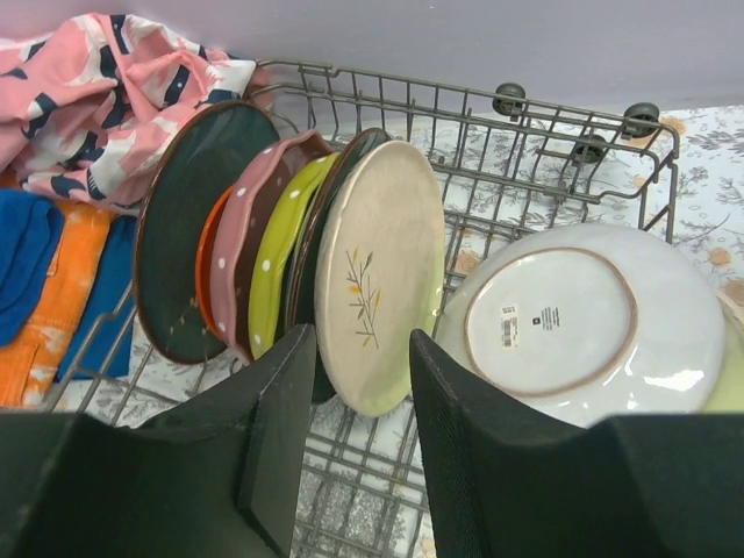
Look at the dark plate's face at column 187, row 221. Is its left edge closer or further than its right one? closer
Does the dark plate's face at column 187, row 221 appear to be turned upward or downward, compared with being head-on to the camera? downward
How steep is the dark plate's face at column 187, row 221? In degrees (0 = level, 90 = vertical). 89 degrees
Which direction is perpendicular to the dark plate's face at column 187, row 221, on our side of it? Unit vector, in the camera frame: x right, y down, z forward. x=0.94, y=0.29, z=-0.19
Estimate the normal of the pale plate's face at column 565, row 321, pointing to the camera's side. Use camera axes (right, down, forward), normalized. x=-0.56, y=-0.50, z=-0.66
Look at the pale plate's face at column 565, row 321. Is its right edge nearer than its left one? yes
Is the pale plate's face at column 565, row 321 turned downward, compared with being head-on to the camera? no
